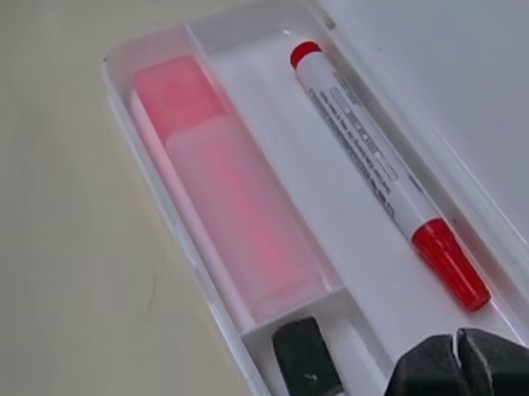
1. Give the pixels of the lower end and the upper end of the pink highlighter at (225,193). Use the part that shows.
(291,312) and (154,65)
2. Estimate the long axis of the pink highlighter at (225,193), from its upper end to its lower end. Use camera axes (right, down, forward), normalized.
[0.43, 0.77, -0.47]
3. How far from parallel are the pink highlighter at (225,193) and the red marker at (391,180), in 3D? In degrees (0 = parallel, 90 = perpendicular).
5 degrees
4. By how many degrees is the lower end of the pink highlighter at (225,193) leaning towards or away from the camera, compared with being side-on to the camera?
31 degrees towards
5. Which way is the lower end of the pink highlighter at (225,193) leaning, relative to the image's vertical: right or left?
Right
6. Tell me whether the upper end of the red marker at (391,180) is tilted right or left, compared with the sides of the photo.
Left
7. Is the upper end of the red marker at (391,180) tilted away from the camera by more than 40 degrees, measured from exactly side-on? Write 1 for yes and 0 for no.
0
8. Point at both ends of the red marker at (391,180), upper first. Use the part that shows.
(299,44) and (478,308)
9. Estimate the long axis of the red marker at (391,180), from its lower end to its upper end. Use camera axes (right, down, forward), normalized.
[-0.41, -0.73, 0.55]
